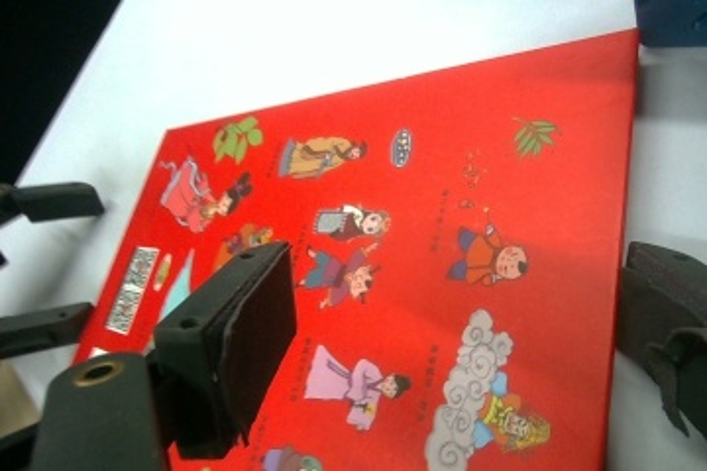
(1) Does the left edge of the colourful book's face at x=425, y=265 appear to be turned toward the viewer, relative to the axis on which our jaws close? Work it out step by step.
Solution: Normal (right, down, forward): [-0.60, -0.33, -0.73]
Line between the fingertips: [0.99, 0.01, -0.14]
Result: no
